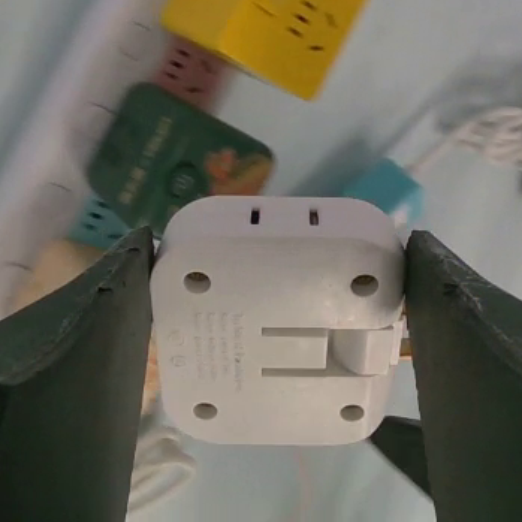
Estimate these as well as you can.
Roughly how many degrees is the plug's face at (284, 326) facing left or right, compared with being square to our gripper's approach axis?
right by 2 deg
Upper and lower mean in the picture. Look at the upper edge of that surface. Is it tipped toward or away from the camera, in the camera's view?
toward
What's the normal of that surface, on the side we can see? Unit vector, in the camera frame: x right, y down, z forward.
x=-0.01, y=0.60, z=-0.80
